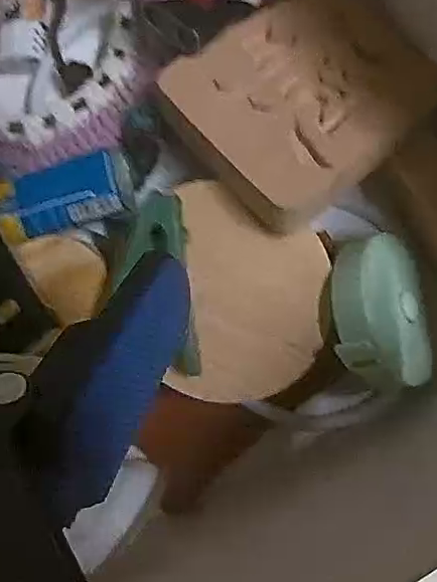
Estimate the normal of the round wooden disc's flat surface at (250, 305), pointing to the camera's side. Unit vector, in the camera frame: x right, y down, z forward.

(-0.04, 0.03, -1.00)

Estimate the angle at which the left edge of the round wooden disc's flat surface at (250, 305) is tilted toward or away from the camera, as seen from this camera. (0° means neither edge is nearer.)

0 degrees

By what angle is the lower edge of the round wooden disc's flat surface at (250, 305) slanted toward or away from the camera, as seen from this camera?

Away from the camera by 3 degrees

